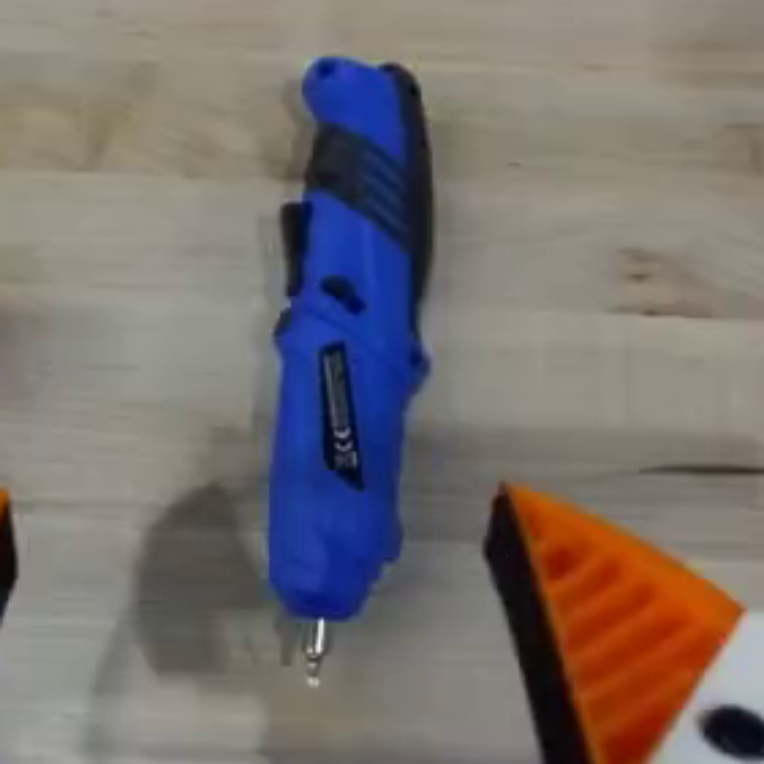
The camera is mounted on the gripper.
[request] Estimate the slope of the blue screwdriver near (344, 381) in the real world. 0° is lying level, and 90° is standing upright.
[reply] 3°
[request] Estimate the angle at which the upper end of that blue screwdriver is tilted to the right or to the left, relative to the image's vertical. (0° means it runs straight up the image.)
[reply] right by 7°
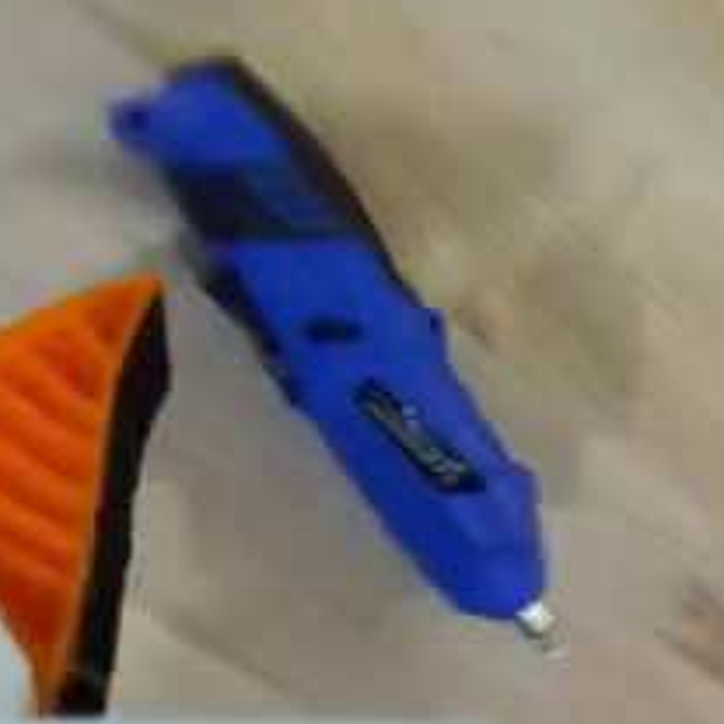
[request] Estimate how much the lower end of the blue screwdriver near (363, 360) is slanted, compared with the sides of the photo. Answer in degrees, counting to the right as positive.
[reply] 32
